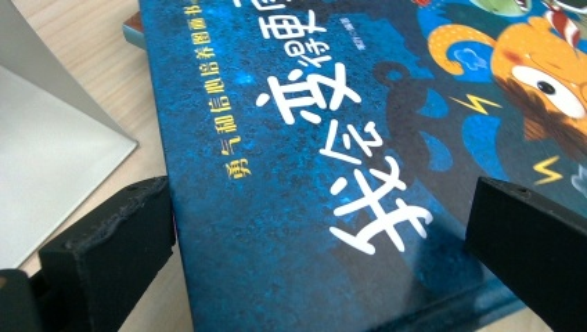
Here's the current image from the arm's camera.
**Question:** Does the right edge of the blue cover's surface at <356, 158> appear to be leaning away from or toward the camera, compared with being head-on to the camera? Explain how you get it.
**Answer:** Normal (right, down, forward): [0.12, -0.47, -0.87]
Result: away from the camera

